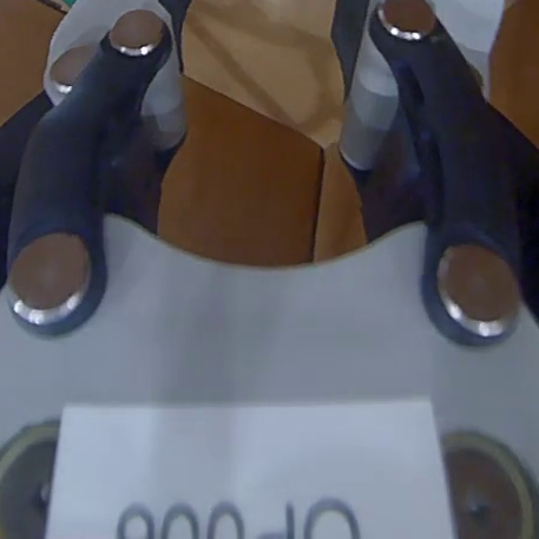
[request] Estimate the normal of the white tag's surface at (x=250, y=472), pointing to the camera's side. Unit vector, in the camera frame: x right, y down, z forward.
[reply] x=0.00, y=-0.15, z=-0.99
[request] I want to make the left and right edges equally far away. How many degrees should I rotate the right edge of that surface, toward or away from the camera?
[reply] Turn it away from the camera by 2°
